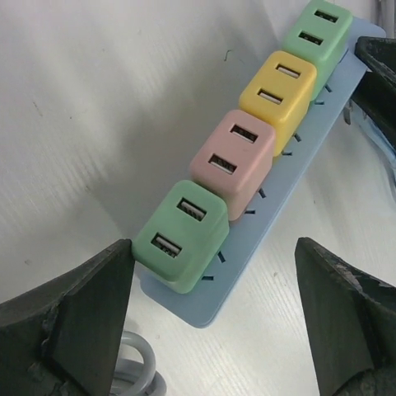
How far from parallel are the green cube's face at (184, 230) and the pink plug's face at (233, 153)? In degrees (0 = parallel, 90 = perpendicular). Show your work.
Normal (right, down, forward): [-0.02, -0.36, -0.93]
Other normal: [-0.04, -0.34, -0.94]
Result: 1 degree
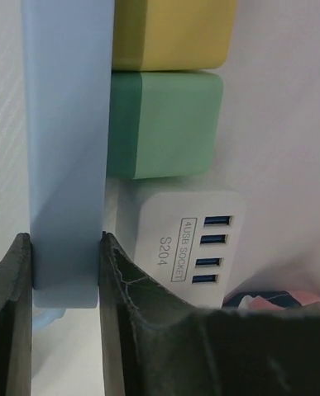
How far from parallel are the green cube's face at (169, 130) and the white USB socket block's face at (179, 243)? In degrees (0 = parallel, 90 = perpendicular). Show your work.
Normal (right, down, forward): [0.44, 0.43, -0.79]
Other normal: [0.37, 0.40, -0.84]
Result: 5 degrees
